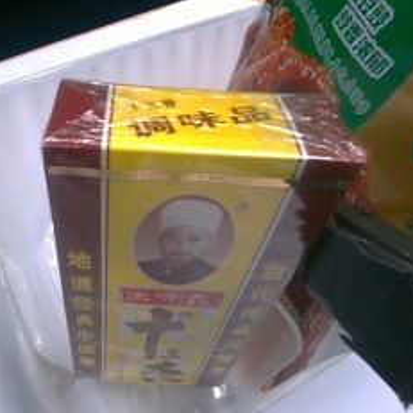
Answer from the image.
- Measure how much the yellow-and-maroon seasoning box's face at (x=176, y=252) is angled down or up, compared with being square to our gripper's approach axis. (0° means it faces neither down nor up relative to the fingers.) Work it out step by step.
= Normal (right, down, forward): [0.12, 0.72, -0.69]
Fingers: [-0.22, -0.33, 0.92]
Result: down by 27°
